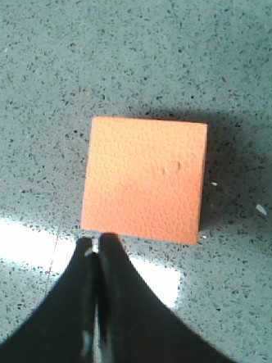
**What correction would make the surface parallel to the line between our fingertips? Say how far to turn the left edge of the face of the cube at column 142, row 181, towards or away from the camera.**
turn it 13° towards the camera

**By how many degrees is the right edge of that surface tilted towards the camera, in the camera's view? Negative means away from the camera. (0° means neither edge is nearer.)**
8

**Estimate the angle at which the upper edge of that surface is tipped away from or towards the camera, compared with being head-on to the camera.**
0°

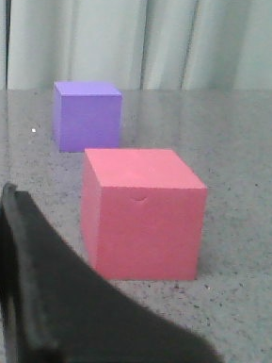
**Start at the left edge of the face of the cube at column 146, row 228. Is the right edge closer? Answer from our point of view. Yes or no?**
no

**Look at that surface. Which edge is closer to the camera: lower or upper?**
upper

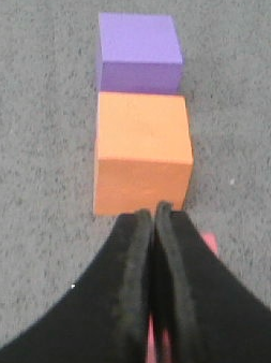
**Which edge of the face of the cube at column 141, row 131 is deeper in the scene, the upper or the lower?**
upper

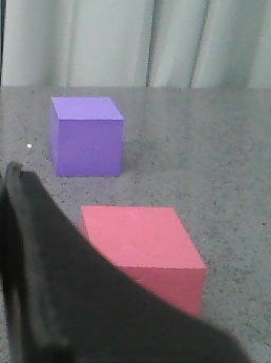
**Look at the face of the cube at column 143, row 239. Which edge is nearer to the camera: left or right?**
left

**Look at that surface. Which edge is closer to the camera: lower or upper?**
lower

